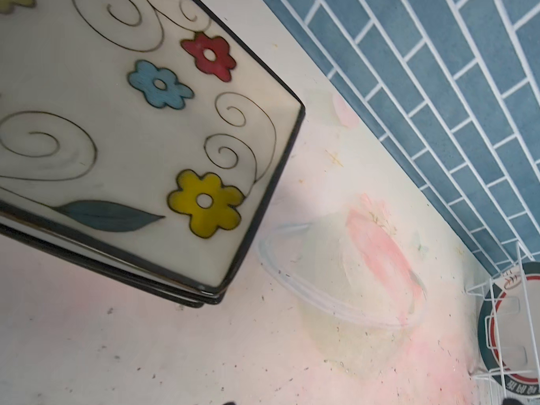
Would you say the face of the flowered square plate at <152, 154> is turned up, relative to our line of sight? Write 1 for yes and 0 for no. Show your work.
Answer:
Normal (right, down, forward): [0.42, -0.44, -0.79]
Result: 1
